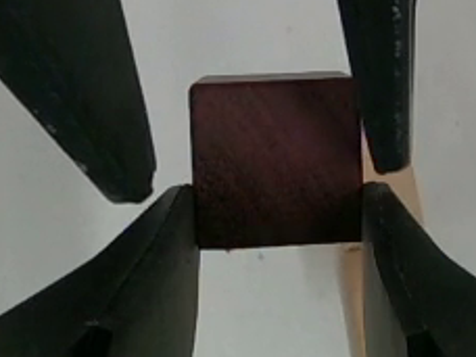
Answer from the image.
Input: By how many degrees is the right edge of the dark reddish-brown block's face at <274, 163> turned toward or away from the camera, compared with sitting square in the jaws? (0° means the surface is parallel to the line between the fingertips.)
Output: 3 degrees away from the camera
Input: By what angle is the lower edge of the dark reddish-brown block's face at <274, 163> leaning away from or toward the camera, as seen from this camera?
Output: 9 degrees away from the camera
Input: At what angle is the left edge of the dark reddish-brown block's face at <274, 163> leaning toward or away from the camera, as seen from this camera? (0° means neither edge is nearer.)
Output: 0 degrees
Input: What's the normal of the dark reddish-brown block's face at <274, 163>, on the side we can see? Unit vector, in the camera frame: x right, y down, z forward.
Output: (-0.04, 0.17, -0.98)
